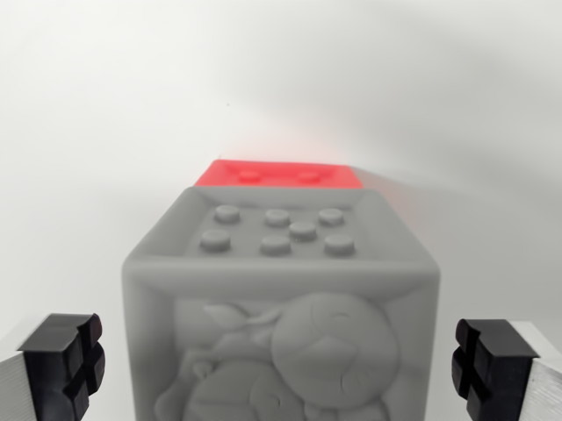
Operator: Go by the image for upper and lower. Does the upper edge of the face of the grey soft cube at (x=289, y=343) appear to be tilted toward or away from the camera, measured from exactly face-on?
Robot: toward
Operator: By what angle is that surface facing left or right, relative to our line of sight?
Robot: 2 deg left
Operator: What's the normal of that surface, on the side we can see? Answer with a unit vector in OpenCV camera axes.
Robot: [-0.04, 0.25, -0.97]
